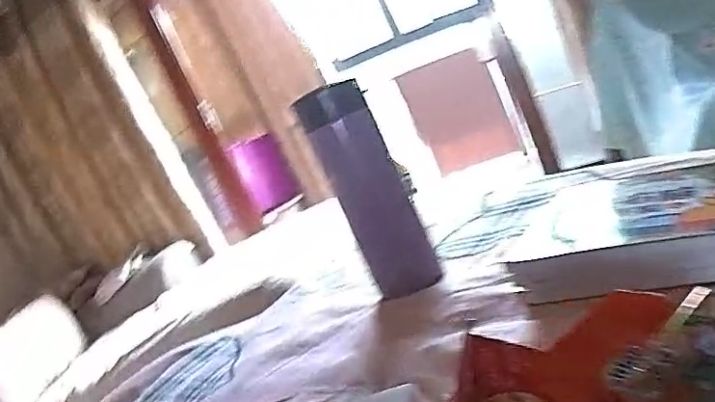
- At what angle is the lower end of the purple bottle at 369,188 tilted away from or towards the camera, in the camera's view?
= Away by 3 deg
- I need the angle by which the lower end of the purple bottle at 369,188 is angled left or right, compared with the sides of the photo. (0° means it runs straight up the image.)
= Right by 25 deg
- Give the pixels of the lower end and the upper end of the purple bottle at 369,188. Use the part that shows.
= 418,291 and 321,87
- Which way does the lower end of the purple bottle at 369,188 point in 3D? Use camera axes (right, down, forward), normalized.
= [0.43, 0.90, 0.06]
